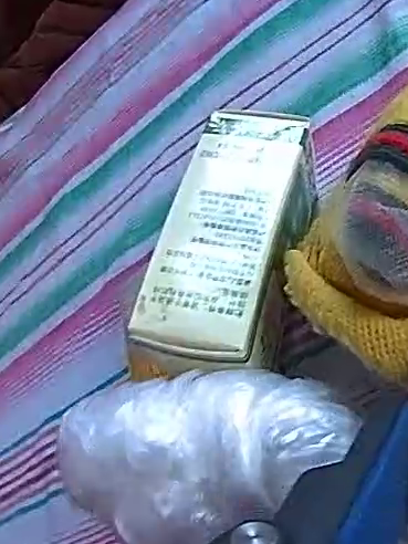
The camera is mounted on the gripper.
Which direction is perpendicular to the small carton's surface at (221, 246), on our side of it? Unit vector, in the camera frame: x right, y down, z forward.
x=-0.23, y=-0.49, z=-0.84
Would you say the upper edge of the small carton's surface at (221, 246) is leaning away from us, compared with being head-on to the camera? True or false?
True.
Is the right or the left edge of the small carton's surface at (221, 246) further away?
The left edge.
